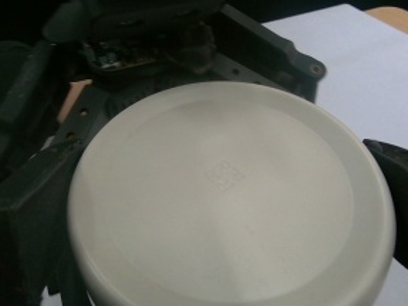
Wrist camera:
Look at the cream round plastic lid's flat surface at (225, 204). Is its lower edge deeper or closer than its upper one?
Closer
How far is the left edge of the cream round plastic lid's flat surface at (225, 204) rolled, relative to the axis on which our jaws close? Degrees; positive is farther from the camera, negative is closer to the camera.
1
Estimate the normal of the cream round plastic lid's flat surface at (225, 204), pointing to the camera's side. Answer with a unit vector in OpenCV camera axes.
x=0.03, y=-0.61, z=-0.79
